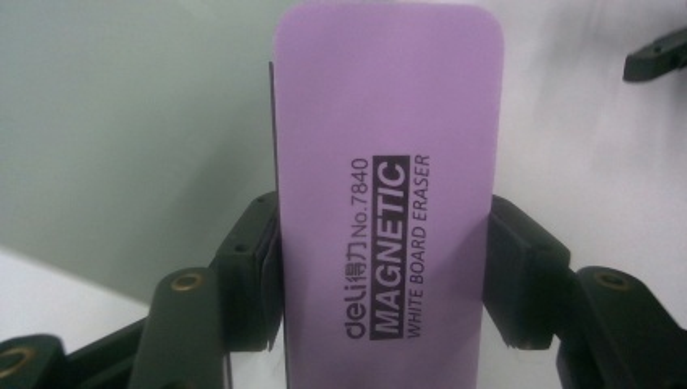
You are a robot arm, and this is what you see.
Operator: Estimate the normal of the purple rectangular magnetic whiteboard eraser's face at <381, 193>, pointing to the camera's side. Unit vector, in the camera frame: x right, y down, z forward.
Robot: (0.06, 0.18, -0.98)
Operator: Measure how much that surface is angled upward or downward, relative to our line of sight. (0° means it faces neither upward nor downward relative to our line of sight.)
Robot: Downward by 10 degrees
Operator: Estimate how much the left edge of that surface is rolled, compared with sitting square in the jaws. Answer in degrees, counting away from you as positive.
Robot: -4
